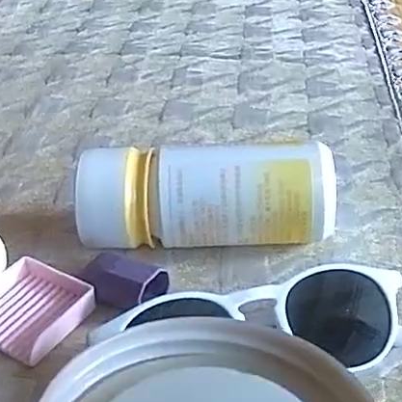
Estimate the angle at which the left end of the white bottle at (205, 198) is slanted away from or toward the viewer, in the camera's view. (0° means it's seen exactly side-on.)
3 deg away.
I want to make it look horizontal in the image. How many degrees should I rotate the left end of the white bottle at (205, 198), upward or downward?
Turn it 2 deg up.
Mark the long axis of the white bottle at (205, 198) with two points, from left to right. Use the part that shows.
(75, 205) and (335, 193)
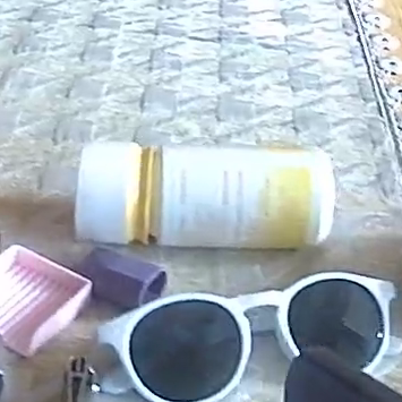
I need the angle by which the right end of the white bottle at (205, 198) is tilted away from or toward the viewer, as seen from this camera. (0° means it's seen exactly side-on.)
4 deg away.
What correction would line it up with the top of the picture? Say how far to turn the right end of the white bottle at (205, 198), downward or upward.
Turn it 3 deg up.
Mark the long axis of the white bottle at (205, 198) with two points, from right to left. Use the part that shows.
(334, 206) and (75, 191)
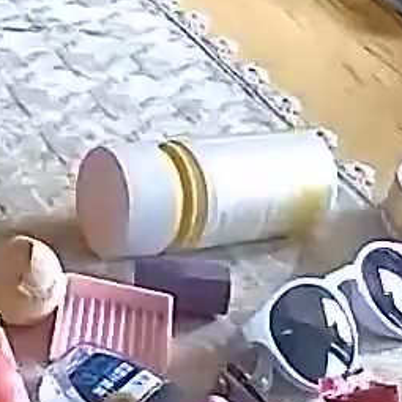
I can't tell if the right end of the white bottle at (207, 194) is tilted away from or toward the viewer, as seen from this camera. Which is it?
Away.
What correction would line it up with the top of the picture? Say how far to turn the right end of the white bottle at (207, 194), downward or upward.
Turn it 6 deg down.
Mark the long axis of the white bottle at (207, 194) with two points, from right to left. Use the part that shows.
(338, 180) and (76, 208)
